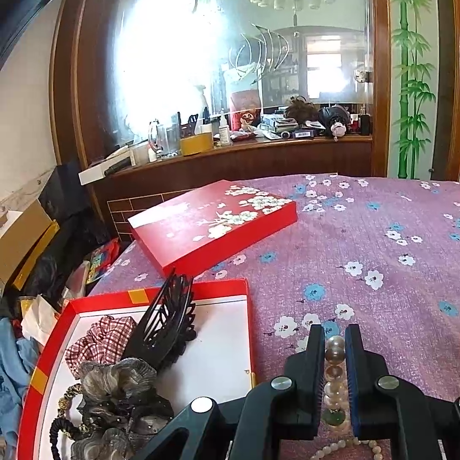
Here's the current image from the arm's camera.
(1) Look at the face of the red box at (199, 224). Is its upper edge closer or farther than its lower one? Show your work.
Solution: Normal (right, down, forward): [-0.18, -0.87, -0.45]
Result: Farther
